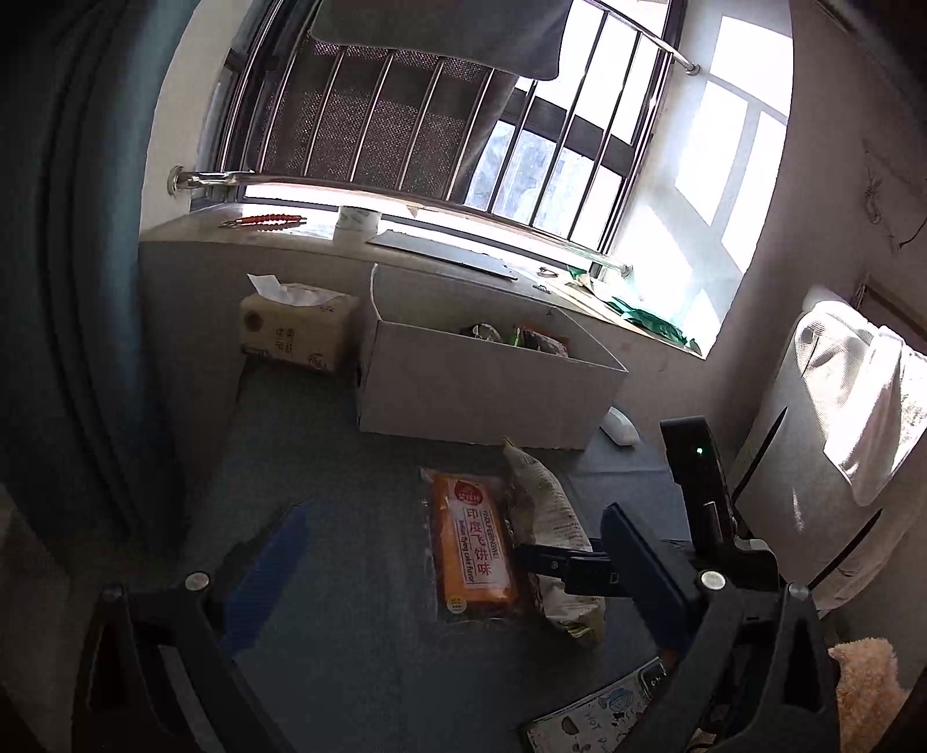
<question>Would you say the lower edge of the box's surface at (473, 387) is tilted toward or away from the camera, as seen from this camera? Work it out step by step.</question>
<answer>Normal (right, down, forward): (0.21, 0.52, -0.83)
Result: away from the camera</answer>
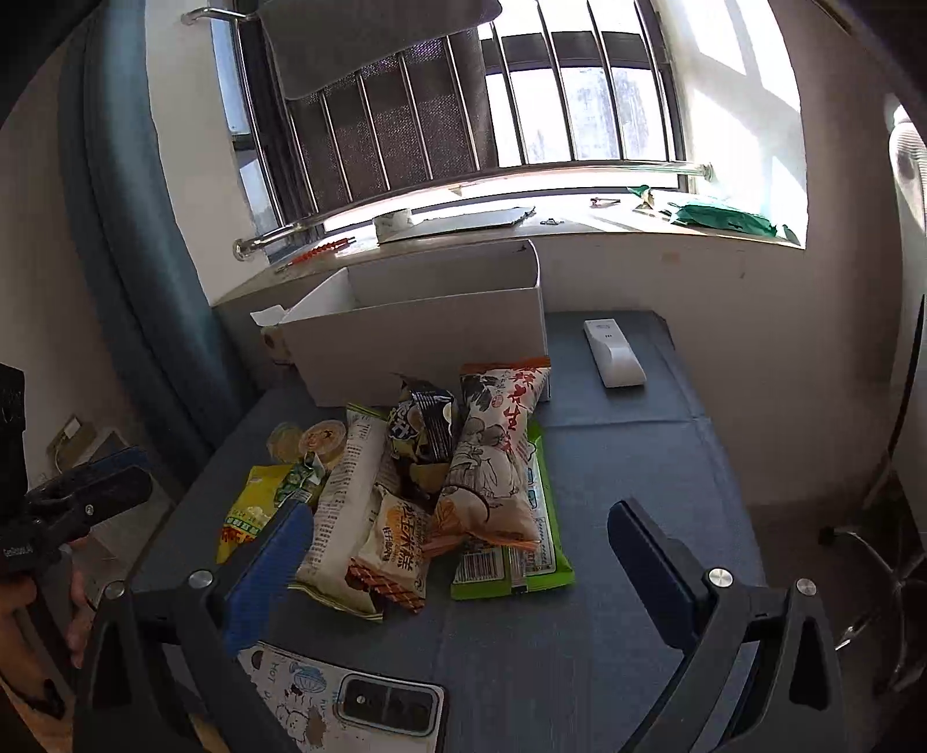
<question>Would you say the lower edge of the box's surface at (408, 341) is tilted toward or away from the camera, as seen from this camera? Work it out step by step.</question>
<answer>Normal (right, down, forward): (-0.18, 0.57, -0.80)
Result: away from the camera</answer>
